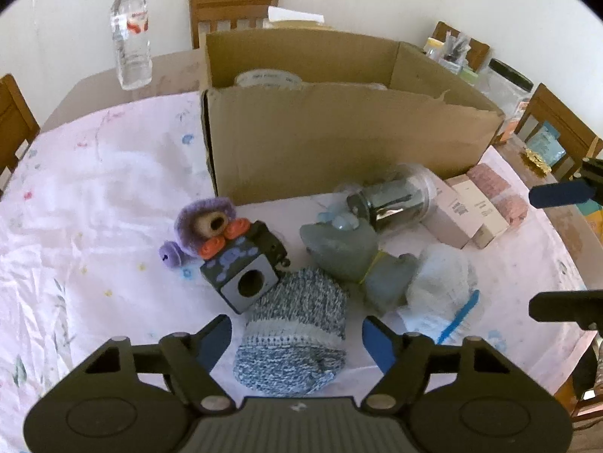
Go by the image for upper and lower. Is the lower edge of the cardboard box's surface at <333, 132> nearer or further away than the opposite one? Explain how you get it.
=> Normal (right, down, forward): x=0.26, y=0.79, z=-0.55
Result: further away
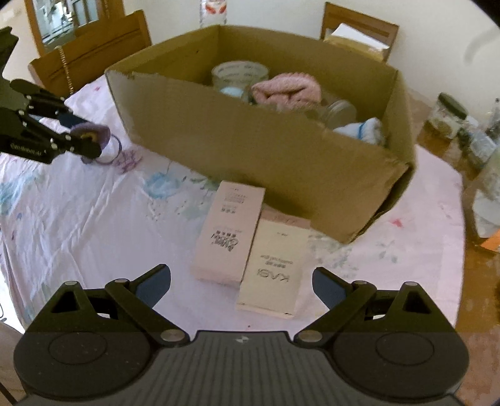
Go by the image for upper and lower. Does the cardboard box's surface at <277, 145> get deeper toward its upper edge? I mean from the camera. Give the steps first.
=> Normal (right, down, forward): x=-0.49, y=0.72, z=-0.49
Result: no
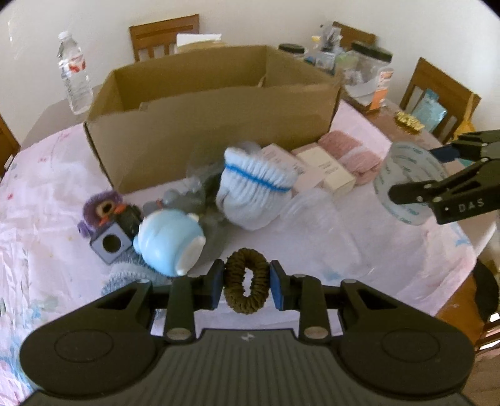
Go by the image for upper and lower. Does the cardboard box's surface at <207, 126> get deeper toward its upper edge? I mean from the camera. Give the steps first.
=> Normal (right, down, forward): x=0.34, y=0.75, z=-0.56
Result: no
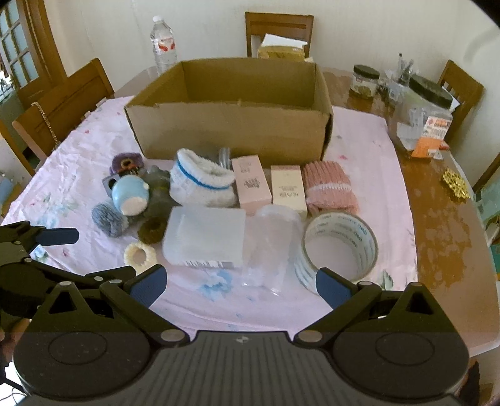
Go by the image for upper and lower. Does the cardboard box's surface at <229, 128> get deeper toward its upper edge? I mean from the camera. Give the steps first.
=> Normal (right, down, forward): x=-0.24, y=0.78, z=-0.57
Result: no
